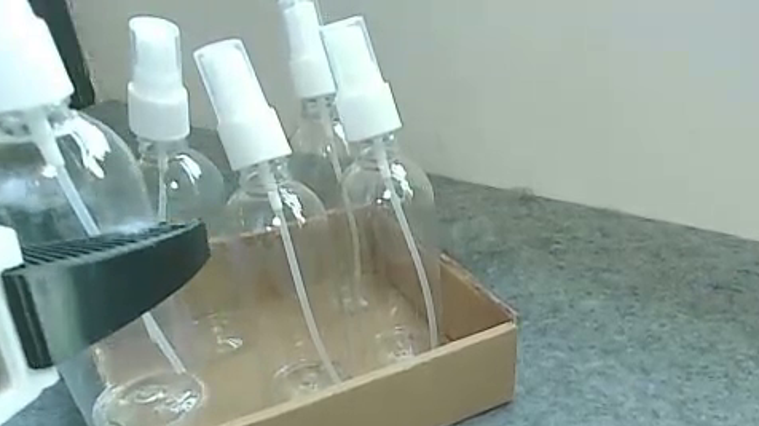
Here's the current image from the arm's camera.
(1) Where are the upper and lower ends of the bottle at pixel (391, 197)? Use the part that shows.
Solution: (341, 19) and (436, 352)
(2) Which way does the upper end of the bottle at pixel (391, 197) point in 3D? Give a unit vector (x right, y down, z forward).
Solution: x=-0.26, y=-0.89, z=-0.38
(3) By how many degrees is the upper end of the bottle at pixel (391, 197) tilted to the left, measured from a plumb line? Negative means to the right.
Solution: 10
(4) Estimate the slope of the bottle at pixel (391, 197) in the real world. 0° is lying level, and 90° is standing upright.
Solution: 80°.
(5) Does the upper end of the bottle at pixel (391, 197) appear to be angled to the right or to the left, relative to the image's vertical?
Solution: Left.
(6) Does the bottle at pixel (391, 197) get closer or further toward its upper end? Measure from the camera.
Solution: Closer.
